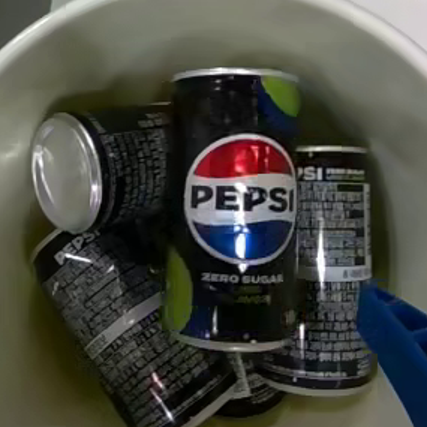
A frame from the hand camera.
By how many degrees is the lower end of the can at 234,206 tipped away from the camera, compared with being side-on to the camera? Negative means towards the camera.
4

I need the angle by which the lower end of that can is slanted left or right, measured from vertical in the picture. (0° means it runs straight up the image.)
2° right

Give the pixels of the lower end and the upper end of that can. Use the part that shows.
237,351 and 230,68

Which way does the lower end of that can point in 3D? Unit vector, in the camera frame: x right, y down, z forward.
(0.02, 1.00, 0.08)

